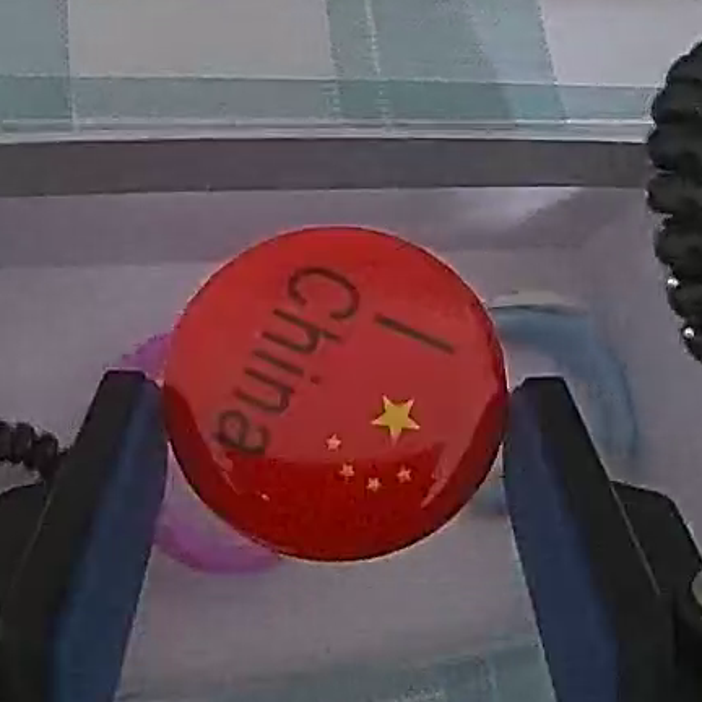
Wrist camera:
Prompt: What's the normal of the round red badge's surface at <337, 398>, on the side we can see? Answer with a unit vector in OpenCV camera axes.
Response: [-0.03, -0.21, -0.98]

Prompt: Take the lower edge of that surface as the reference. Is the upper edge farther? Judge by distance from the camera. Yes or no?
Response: Yes

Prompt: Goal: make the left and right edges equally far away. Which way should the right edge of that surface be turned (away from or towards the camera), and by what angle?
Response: Turn it 3° away from the camera

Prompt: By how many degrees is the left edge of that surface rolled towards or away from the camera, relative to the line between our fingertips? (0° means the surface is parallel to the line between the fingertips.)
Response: 4° away from the camera

